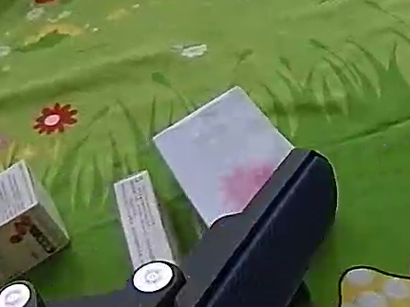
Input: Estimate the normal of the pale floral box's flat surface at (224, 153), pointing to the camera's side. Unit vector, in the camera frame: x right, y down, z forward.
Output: [-0.30, -0.62, -0.72]
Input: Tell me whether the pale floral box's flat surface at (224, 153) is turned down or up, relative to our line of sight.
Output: up
